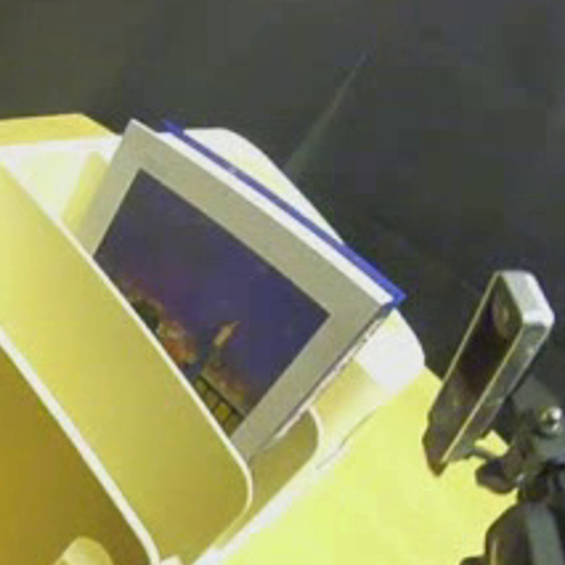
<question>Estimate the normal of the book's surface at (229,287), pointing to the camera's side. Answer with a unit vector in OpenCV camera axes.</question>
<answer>x=-0.44, y=0.12, z=-0.89</answer>
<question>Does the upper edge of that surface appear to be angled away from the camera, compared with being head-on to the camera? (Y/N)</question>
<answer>N</answer>
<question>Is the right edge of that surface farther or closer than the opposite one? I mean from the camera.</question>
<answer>Closer.</answer>
